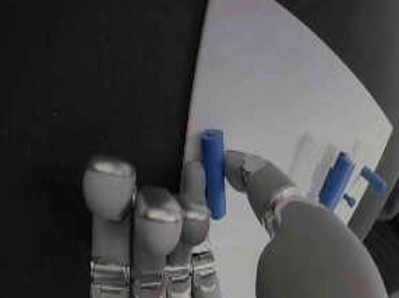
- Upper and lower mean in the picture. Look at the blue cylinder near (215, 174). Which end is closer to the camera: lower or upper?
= The upper end.
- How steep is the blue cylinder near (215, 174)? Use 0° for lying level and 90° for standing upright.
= 1 degree.
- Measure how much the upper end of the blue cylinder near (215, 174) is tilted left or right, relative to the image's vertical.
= 7 degrees left.
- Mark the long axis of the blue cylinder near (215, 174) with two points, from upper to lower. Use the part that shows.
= (210, 129) and (220, 219)
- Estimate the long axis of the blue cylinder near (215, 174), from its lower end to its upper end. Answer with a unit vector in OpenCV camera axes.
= (-0.17, -0.90, -0.39)
